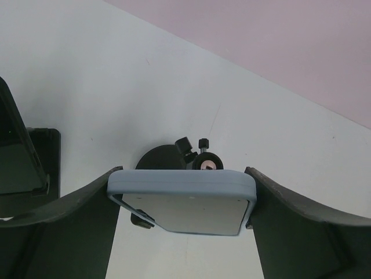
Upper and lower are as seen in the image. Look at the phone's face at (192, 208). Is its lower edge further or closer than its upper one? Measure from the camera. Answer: further
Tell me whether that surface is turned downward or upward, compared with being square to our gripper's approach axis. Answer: downward
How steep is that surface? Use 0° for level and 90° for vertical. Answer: 78°
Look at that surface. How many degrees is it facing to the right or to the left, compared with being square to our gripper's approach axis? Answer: 4° to the left
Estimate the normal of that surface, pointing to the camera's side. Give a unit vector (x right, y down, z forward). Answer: x=-0.07, y=0.87, z=-0.48
